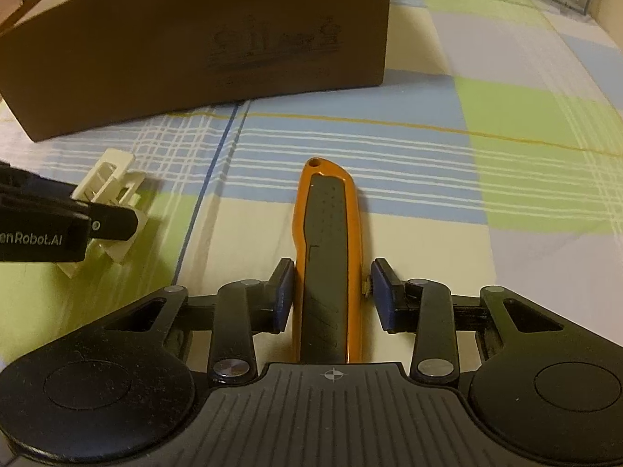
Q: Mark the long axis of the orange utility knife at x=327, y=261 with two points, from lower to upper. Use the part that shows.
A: x=330, y=363 and x=324, y=157
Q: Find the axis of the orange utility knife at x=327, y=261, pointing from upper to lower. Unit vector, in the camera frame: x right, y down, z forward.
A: x=0.00, y=0.83, z=-0.55
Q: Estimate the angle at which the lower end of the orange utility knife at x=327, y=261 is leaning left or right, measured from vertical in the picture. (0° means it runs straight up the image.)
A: right by 2°
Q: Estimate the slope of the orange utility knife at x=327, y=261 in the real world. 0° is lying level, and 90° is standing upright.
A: 4°
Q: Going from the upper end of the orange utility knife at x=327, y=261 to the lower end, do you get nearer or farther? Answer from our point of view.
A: nearer
